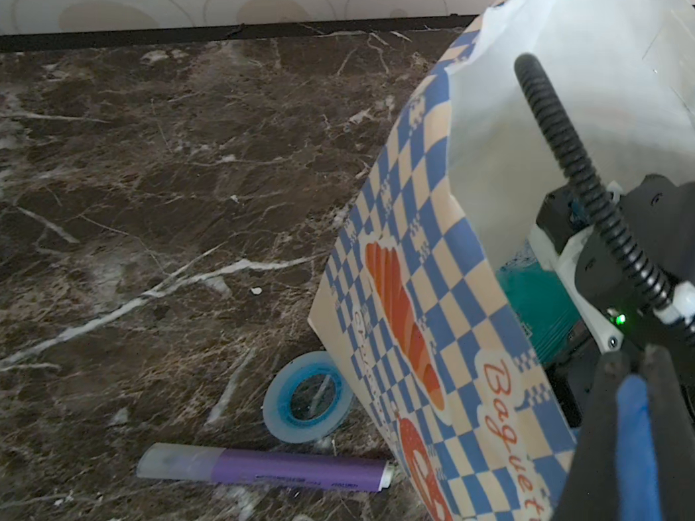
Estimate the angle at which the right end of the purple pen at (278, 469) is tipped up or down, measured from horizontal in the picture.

Down by 5 degrees.

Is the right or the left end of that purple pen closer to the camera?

The right end.

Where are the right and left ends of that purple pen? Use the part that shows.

(391, 478) and (141, 458)

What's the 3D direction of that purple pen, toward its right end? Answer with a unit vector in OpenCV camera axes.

[0.94, 0.26, -0.23]

